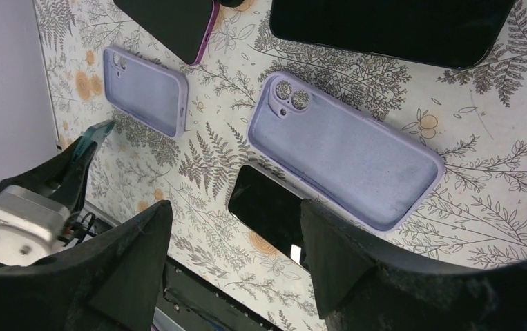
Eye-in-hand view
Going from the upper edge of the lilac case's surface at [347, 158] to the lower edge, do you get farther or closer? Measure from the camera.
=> Farther
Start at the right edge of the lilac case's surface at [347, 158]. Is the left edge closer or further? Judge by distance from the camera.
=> Further
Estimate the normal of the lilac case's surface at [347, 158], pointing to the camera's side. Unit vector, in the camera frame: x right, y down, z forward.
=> x=-0.53, y=0.30, z=-0.79
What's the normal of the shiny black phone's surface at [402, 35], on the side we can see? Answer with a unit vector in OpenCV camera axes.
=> x=-0.53, y=0.27, z=-0.81
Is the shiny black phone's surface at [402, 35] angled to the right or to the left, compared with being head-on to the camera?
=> To the left
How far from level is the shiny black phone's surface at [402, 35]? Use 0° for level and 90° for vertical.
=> 1 deg
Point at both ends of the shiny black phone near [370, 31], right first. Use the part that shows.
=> [495, 42] and [269, 22]
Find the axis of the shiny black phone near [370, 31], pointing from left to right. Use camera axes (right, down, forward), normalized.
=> x=0.84, y=0.32, z=-0.44
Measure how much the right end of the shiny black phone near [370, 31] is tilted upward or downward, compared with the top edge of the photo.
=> Downward by 5 deg
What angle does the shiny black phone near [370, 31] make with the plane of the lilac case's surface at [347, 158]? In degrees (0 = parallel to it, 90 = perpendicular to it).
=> 0 deg
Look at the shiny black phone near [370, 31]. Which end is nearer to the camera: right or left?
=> The right end
